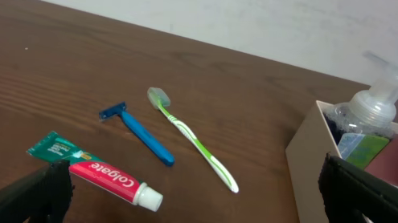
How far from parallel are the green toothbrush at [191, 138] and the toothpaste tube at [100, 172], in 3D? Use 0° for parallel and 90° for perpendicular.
27 deg
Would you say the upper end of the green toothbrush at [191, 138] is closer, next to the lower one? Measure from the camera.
no
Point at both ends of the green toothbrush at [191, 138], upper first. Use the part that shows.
[147, 89] and [239, 190]
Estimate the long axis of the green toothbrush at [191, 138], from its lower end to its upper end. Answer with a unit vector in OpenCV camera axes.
(-0.62, -0.61, 0.50)
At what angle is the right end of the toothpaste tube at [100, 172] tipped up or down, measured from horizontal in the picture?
29 deg down
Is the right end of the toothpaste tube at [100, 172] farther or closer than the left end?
closer
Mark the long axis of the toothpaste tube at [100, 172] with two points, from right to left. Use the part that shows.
[159, 205] and [37, 137]
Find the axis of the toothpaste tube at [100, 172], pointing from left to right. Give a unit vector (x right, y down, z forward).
(0.90, 0.37, -0.22)
